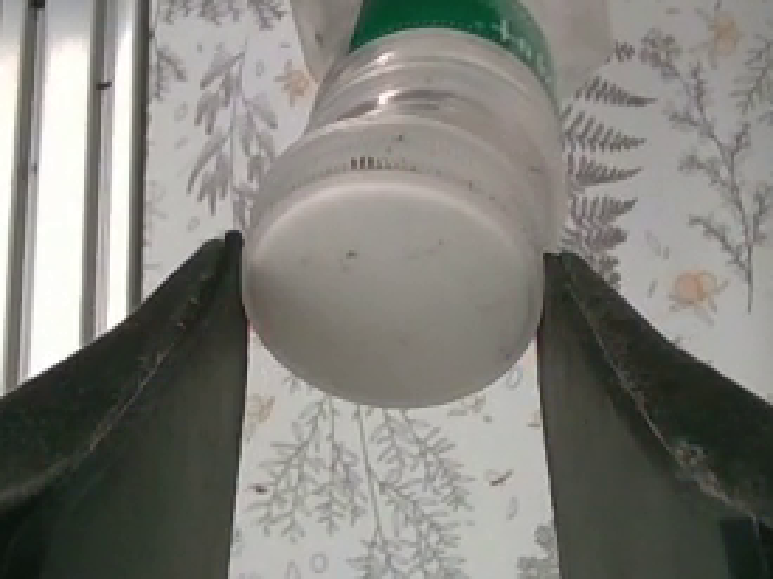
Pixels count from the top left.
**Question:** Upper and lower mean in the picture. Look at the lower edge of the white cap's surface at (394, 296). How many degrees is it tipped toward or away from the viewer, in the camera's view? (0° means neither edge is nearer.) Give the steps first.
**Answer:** Normal (right, down, forward): x=-0.07, y=0.59, z=-0.81
Result: 36° away

